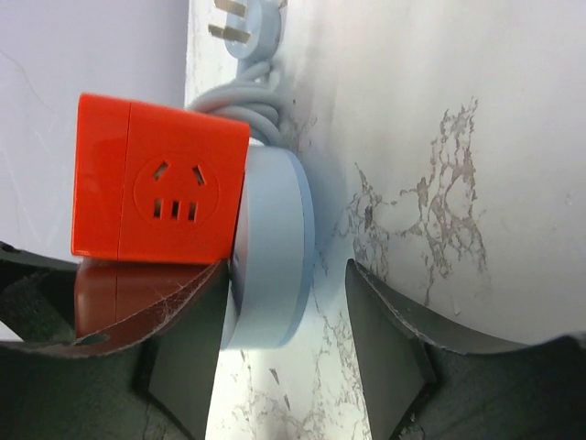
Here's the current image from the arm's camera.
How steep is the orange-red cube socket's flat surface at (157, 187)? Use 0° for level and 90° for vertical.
83°
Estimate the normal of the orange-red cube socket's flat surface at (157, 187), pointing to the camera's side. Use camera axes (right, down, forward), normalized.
[0.35, 0.18, -0.92]
